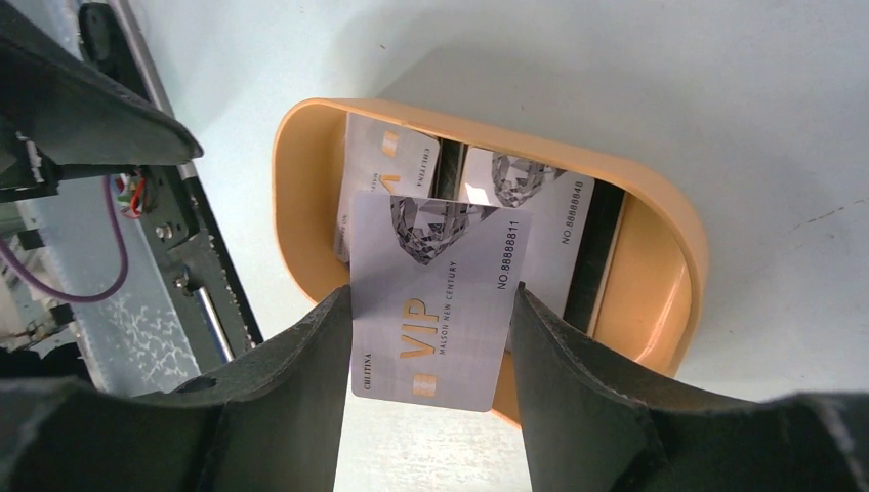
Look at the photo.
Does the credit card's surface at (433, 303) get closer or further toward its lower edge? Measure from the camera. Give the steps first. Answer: Normal (right, down, forward): [-0.10, 0.45, -0.89]
Result: Further
